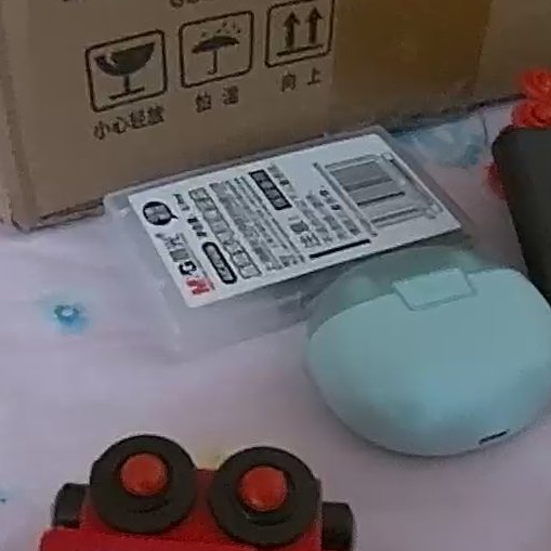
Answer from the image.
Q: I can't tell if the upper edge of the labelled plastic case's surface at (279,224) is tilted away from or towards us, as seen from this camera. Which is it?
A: away from us
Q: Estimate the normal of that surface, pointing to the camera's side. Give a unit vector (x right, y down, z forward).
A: (0.06, -0.70, -0.71)
